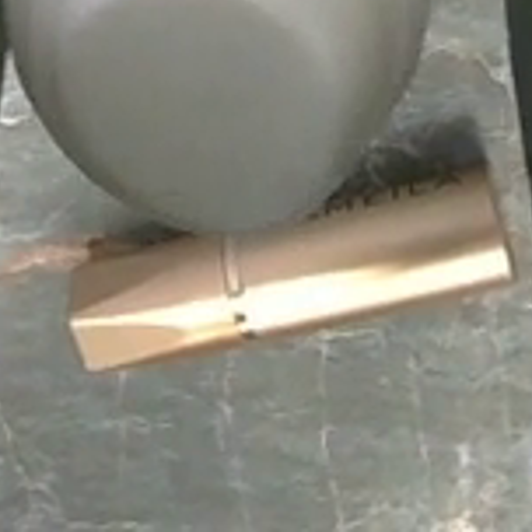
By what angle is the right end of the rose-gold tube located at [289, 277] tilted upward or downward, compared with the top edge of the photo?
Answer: 13° upward
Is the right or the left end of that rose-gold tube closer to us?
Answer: The right end
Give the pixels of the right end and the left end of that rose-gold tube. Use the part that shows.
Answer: [506, 228] and [68, 327]
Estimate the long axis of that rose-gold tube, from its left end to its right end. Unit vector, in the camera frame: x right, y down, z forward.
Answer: [0.95, -0.21, -0.23]
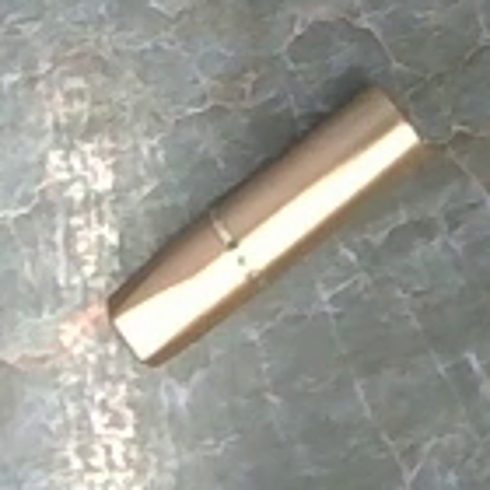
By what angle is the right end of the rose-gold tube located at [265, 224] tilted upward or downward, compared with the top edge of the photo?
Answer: 38° upward
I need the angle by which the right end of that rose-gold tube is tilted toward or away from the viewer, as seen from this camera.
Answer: 6° toward the viewer
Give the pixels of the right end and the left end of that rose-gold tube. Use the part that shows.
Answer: [403, 114] and [121, 338]
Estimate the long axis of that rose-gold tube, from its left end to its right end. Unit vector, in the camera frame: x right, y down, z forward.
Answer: [0.79, -0.60, -0.13]
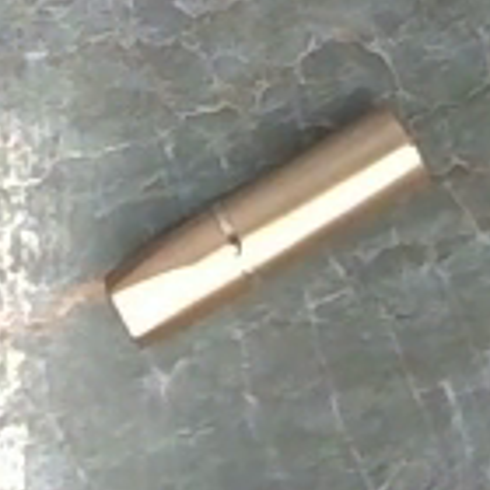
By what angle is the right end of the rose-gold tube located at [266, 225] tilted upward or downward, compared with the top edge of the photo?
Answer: 31° upward
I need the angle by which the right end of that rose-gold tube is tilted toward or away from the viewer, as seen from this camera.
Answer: 1° toward the viewer
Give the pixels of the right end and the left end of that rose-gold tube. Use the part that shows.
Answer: [410, 137] and [119, 313]
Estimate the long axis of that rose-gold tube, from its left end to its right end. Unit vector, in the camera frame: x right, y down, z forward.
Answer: [0.86, -0.50, -0.03]
